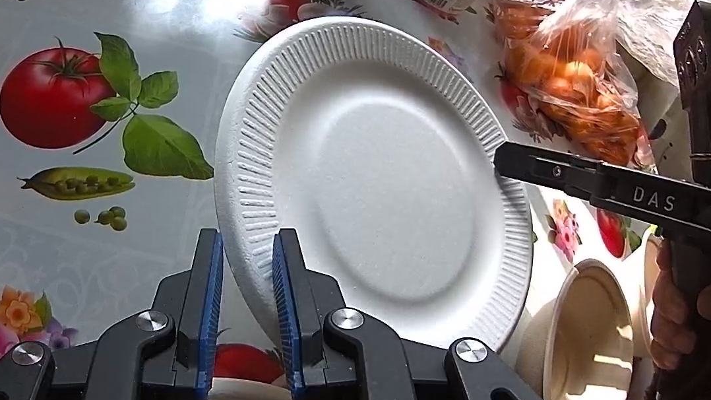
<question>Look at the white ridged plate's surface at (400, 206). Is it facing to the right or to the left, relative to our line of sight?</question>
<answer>To the right.</answer>
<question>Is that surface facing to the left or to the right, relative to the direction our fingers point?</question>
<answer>To the right.</answer>
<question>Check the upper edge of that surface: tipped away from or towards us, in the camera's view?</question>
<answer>Away from us.</answer>
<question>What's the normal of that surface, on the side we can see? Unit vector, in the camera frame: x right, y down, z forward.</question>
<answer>[0.52, -0.30, -0.80]</answer>
